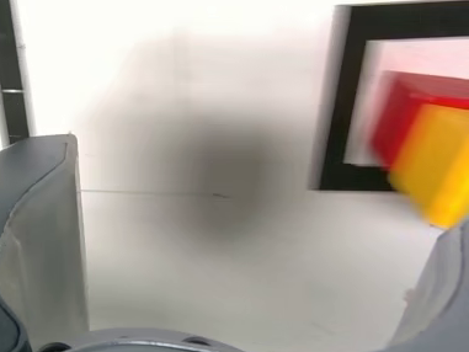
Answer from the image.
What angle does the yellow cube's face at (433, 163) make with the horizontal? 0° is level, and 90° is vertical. 87 deg.
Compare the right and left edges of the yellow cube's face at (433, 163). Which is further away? Left.
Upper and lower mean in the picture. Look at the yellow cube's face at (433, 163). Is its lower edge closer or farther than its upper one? Closer.
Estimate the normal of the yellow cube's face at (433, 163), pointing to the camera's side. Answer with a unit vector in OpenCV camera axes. (-0.97, -0.12, -0.23)
